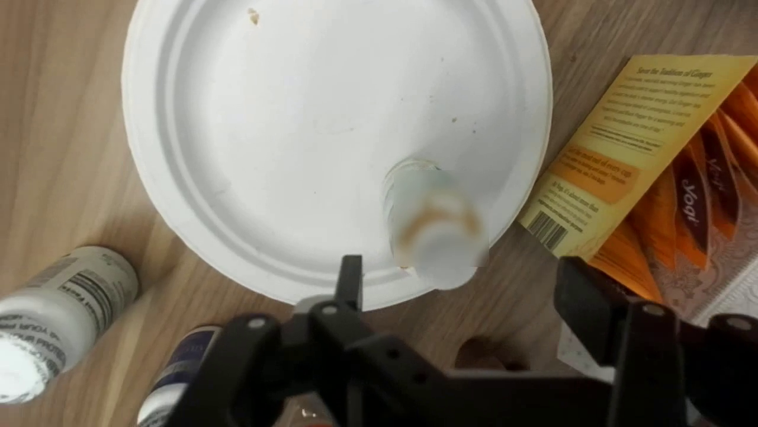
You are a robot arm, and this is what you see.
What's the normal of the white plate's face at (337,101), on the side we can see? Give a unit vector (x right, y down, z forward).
[0.08, 0.34, -0.94]
